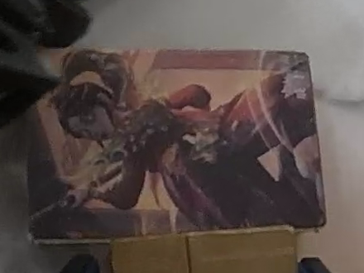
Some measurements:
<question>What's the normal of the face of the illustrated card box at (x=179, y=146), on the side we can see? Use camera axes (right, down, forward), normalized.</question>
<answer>(0.15, -0.24, -0.96)</answer>
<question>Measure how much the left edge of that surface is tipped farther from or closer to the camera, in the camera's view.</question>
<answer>9 degrees closer to the camera</answer>
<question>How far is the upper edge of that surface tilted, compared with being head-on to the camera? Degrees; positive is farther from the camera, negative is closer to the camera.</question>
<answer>13</answer>
